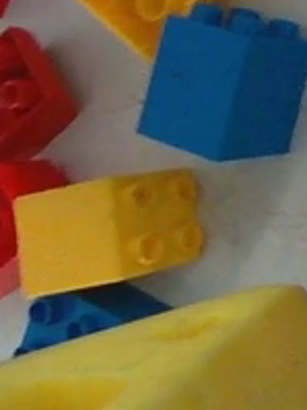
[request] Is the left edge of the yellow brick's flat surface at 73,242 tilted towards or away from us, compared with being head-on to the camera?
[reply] away
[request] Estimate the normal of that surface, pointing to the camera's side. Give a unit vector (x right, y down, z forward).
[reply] [-0.71, 0.11, -0.70]
